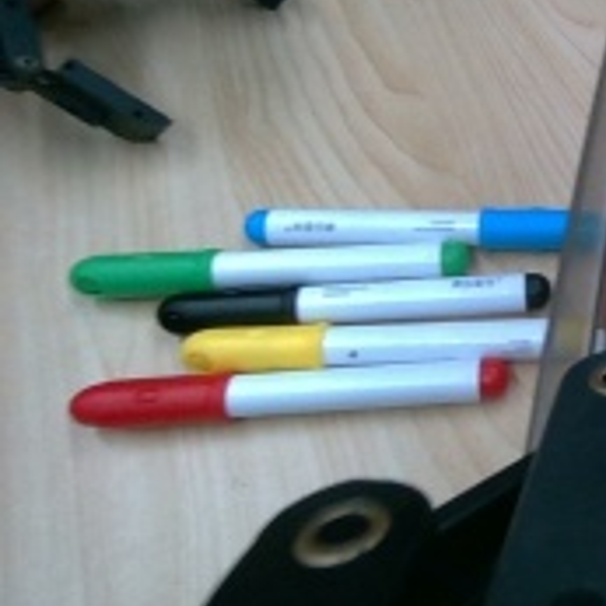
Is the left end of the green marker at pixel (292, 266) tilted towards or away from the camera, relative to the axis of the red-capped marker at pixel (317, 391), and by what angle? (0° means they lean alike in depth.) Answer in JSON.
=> {"direction": "away", "degrees": 1}
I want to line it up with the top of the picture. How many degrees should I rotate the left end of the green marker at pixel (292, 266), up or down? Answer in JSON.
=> {"turn": "up", "degrees": 3}
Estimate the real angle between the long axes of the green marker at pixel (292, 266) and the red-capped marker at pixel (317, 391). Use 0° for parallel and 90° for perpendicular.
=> 1 degree
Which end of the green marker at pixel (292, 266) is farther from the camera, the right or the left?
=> The left end
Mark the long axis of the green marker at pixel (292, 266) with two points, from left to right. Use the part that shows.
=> (71, 278) and (467, 257)
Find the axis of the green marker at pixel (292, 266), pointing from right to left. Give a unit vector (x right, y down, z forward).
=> [-0.95, 0.03, 0.31]
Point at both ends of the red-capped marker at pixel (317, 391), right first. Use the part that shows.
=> (509, 378) and (72, 408)
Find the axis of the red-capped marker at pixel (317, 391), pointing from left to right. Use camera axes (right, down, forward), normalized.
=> [0.95, -0.02, -0.30]
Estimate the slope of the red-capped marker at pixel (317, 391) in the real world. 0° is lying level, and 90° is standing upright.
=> 1 degree
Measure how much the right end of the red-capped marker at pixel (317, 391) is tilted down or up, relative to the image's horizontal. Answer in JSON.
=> {"direction": "up", "degrees": 4}
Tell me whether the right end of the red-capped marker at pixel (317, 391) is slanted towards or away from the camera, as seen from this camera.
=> Towards
